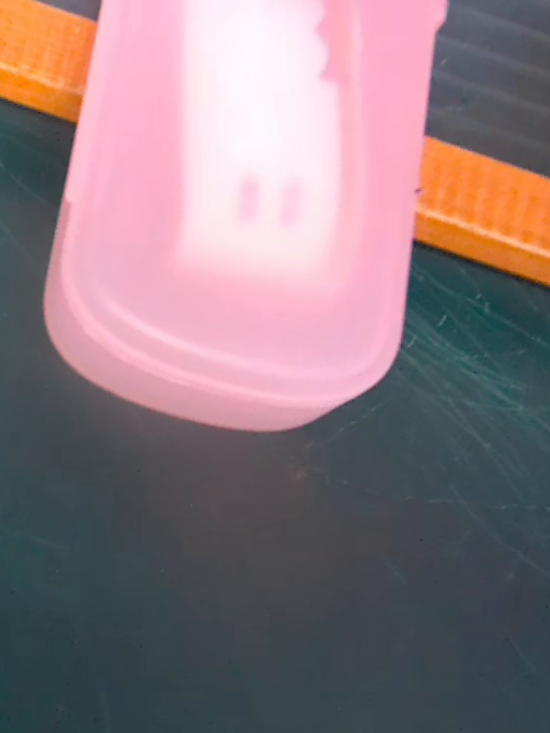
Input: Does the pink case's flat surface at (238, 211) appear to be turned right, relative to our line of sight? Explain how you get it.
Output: Normal (right, down, forward): (0.47, -0.42, -0.78)
Result: Yes
